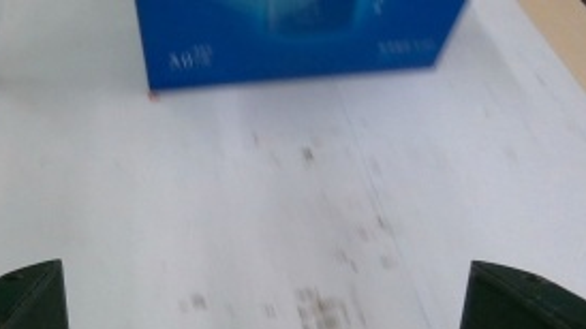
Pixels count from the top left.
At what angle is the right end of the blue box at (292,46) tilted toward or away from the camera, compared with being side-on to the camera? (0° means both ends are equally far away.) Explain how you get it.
Ends: right (457,39); left (141,54)
Axis, left to right (right, down, forward): x=0.96, y=-0.06, z=0.26
Result: away from the camera by 17°
